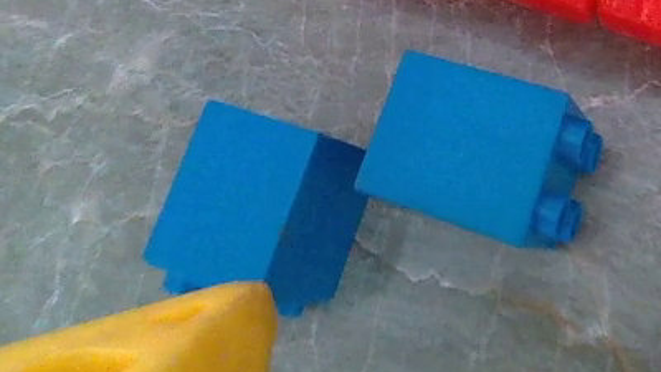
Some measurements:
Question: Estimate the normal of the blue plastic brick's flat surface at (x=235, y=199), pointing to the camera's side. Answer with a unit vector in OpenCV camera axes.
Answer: [-0.51, -0.12, -0.85]

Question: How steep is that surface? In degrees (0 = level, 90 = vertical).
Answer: 0°.

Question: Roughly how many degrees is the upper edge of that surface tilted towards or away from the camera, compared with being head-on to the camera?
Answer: Away by 8°.

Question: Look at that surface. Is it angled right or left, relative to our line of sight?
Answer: Left.

